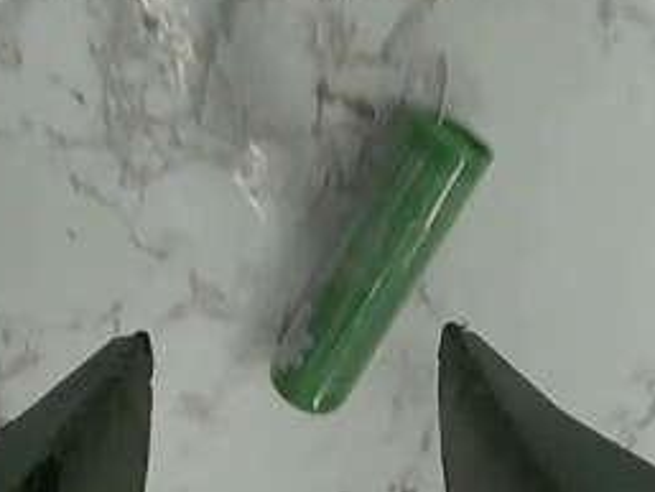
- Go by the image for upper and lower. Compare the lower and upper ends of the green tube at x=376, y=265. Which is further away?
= the lower end
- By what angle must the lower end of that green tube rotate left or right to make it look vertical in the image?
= turn it right by 30 deg
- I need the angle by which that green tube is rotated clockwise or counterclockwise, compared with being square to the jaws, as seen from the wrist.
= clockwise by 31 deg
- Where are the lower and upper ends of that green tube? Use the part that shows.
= x=295, y=406 and x=458, y=123
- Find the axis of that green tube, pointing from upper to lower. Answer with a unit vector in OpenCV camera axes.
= x=-0.46, y=0.83, z=0.32
